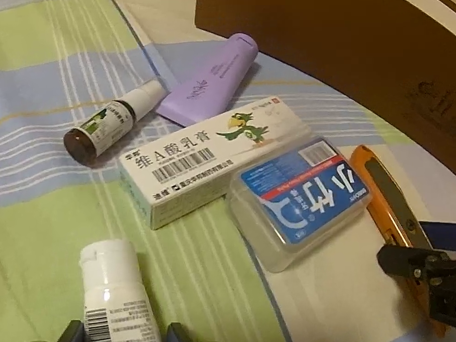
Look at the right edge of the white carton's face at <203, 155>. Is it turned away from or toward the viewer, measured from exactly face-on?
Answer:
Away
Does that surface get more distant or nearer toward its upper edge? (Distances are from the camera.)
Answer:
More distant
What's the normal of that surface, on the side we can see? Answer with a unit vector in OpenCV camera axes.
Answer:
[0.20, -0.59, -0.78]
